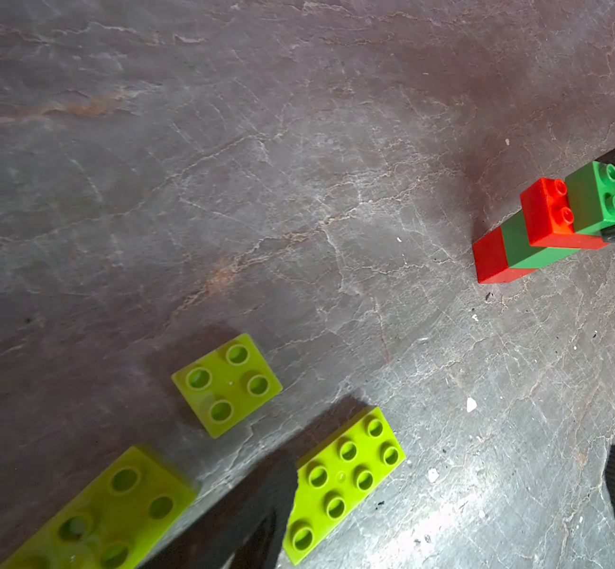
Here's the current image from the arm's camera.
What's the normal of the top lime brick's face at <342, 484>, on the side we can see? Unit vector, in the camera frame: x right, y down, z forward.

(0.13, -0.29, -0.95)

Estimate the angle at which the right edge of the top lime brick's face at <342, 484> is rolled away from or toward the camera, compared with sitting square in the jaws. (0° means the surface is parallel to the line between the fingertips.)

away by 31°

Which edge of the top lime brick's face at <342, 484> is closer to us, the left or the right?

left

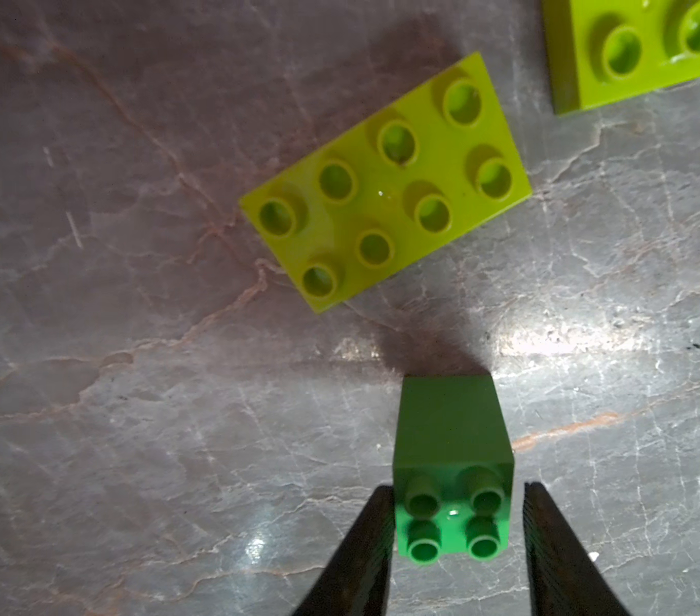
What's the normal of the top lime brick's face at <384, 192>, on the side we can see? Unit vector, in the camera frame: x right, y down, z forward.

(-0.20, 0.38, -0.90)

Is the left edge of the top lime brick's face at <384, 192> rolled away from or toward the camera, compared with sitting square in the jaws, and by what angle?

toward by 5°

